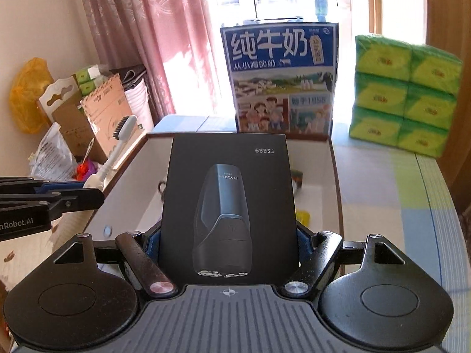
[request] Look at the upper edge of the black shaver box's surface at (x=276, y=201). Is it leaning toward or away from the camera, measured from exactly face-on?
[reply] Away.
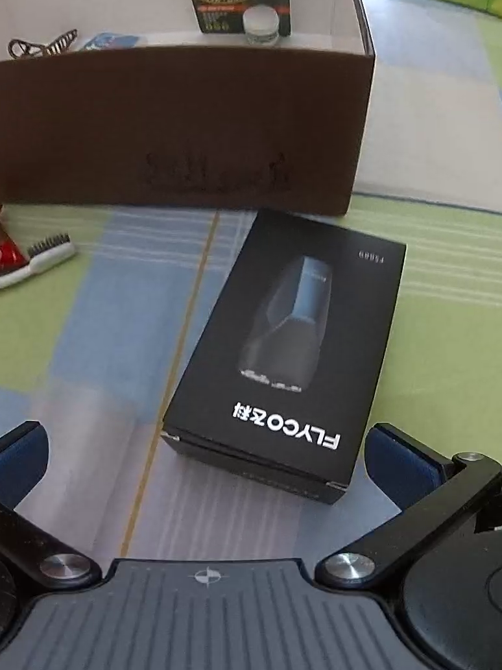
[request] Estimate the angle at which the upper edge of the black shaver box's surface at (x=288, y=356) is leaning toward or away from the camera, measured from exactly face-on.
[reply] 27° away.
